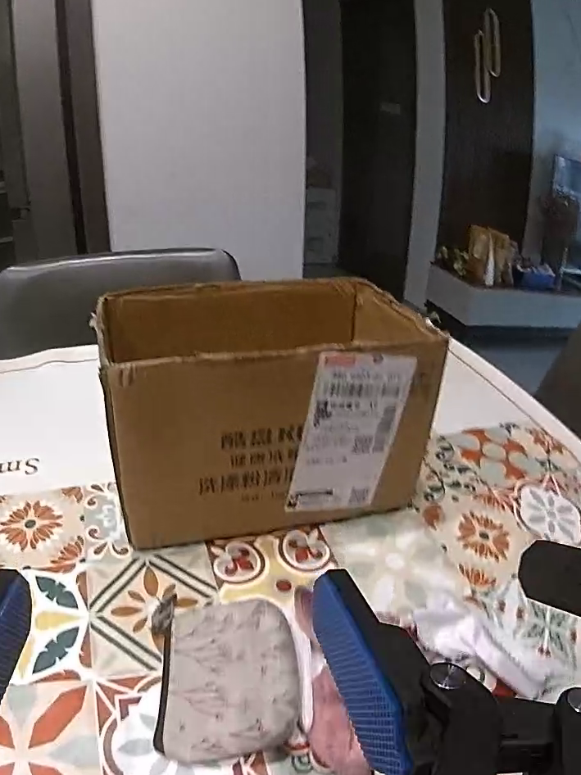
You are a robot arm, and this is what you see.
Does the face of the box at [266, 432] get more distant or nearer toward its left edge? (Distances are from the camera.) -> nearer
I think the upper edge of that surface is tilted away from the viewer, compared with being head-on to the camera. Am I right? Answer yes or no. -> no
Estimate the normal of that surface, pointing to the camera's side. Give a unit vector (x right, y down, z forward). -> [0.32, 0.47, -0.82]
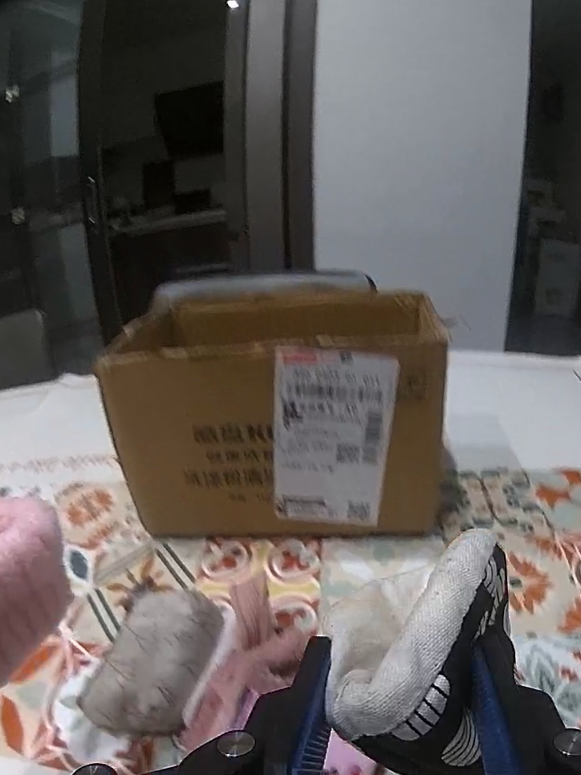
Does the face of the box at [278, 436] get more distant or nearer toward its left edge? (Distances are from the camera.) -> more distant
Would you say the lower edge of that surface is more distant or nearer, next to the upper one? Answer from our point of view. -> more distant
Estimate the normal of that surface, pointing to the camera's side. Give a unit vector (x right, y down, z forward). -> [-0.14, 0.41, -0.90]
